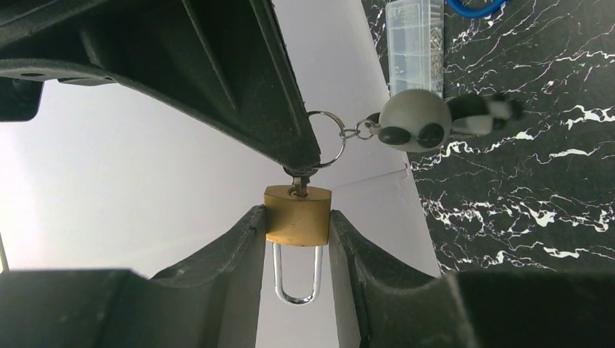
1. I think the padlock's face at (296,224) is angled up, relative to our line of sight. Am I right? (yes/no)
No.
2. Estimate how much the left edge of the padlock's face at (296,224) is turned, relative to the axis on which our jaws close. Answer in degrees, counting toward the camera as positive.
-4
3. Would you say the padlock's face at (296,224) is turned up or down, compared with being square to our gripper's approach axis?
Up.
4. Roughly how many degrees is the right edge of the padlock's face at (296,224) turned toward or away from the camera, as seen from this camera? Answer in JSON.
{"direction": "toward", "degrees": 5}
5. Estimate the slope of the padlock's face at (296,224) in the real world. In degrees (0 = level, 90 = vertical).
73°.
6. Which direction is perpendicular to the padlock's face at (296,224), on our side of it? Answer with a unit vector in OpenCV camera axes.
(-0.05, 0.28, -0.96)
